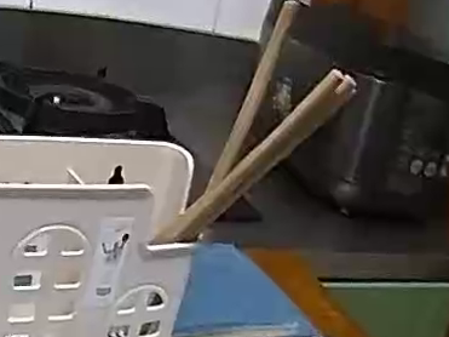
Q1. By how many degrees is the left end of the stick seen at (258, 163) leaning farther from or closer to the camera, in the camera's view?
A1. 21° farther.

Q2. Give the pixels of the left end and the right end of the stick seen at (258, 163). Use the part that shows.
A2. (163, 248) and (350, 77)

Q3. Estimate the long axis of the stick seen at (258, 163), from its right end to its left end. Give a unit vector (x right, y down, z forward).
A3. [-0.69, 0.62, 0.39]

